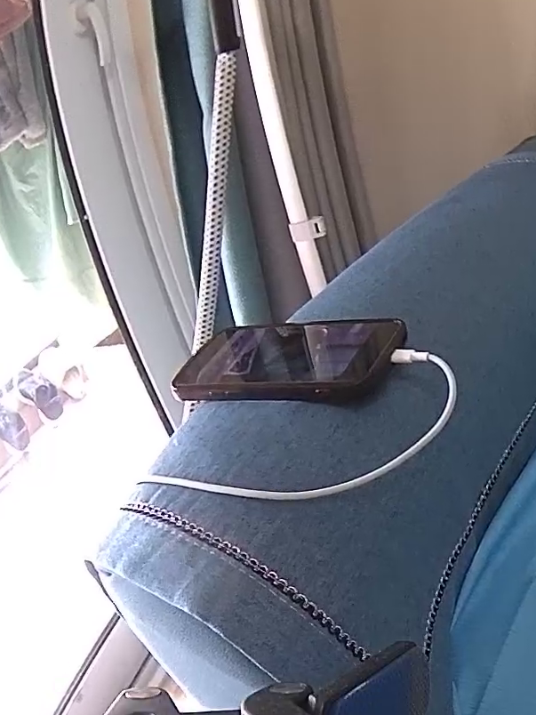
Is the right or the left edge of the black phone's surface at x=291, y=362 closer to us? Right.
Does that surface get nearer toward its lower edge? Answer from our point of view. Yes.
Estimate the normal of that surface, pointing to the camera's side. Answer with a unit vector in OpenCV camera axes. x=-0.33, y=-0.83, z=-0.45
